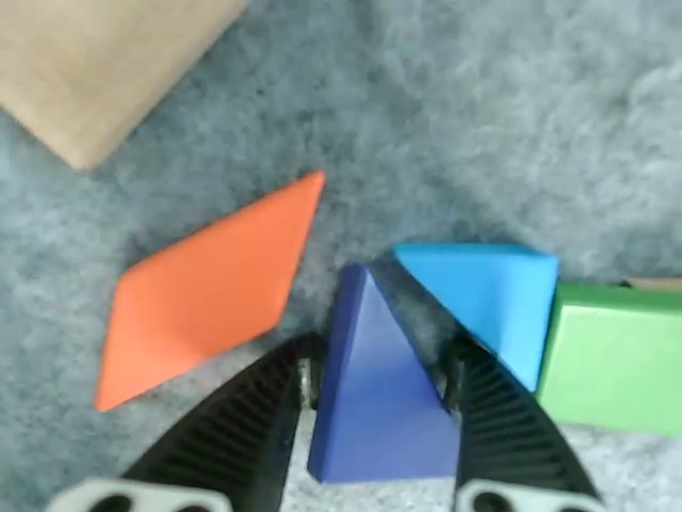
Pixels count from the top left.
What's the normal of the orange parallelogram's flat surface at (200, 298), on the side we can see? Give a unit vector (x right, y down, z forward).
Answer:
[0.02, 0.37, -0.93]
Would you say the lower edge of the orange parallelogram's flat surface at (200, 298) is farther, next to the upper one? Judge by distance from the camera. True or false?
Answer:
True
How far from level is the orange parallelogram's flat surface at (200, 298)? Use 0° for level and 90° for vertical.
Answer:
1 degree
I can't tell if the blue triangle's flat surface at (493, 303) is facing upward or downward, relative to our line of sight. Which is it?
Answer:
Downward
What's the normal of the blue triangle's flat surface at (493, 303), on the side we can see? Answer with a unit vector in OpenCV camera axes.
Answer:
[-0.05, 0.37, -0.93]
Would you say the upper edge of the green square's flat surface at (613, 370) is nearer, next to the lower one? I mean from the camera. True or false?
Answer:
True
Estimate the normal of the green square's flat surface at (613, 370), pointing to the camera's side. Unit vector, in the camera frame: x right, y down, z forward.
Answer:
[-0.14, 0.49, -0.86]
